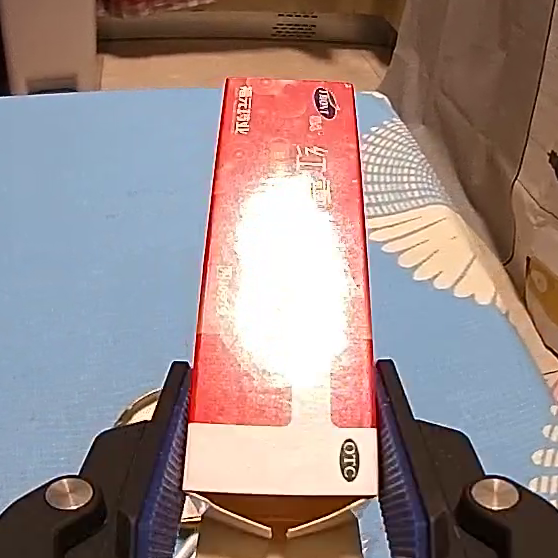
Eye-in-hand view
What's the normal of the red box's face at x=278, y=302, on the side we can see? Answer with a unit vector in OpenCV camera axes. (0.04, -0.50, -0.87)
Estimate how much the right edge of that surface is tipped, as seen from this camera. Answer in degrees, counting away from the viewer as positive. 2
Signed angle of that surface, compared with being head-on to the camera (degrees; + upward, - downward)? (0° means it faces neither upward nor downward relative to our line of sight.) 28
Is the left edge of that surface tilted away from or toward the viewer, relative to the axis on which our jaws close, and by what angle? 2 degrees toward
